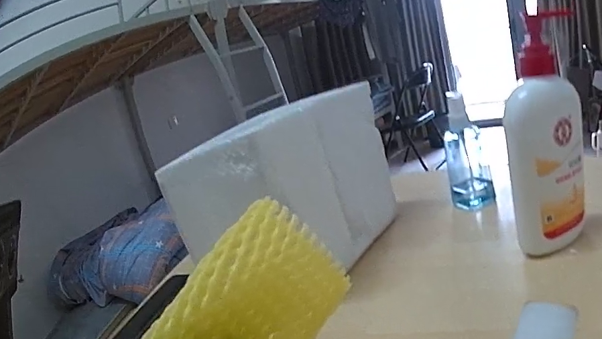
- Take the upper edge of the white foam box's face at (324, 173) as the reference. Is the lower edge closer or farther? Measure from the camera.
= Closer
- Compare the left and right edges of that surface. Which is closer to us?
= Left
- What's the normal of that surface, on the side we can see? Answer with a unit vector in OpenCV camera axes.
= [0.73, -0.13, -0.67]
